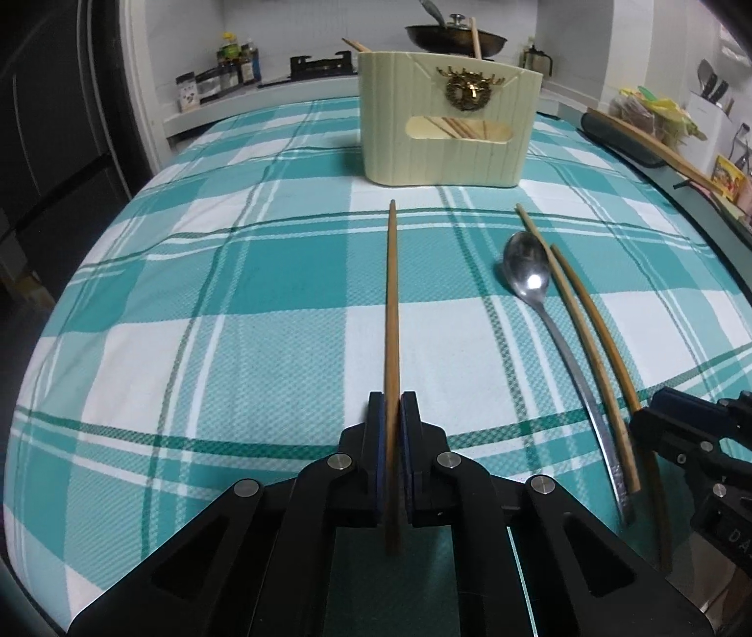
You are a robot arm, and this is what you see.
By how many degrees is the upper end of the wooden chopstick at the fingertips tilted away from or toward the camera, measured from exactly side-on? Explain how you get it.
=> Ends: upper [391, 200]; lower [391, 554]
Axis, lower to upper (right, down, forward): [0.03, -0.76, 0.65]
Result: Away from the camera by 43 deg
